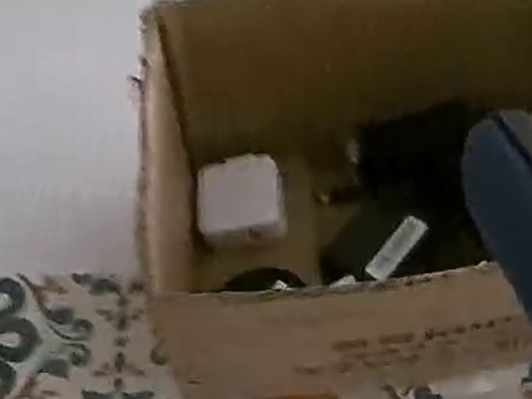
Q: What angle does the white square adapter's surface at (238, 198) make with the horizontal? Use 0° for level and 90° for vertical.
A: 2°
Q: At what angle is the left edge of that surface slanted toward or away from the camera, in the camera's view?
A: 7° away
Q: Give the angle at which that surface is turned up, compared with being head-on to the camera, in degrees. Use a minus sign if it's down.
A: 29
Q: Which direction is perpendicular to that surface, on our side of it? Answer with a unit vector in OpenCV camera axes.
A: [-0.07, -0.49, -0.87]
